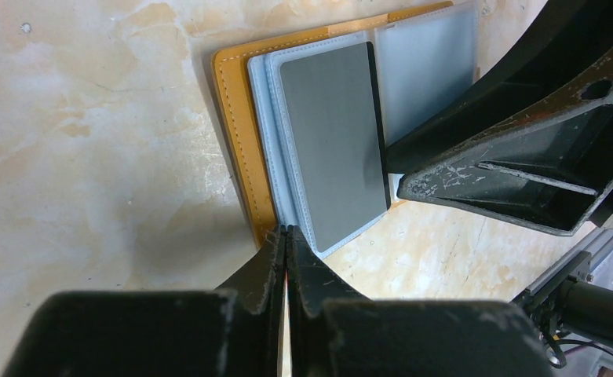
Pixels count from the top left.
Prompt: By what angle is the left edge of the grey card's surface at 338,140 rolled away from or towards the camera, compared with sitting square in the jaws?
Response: towards the camera by 35 degrees

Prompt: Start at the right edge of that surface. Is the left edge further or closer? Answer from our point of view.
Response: closer

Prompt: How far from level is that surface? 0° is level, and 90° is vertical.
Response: 0 degrees

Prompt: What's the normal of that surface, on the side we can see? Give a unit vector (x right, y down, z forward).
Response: [0.63, 0.17, -0.76]

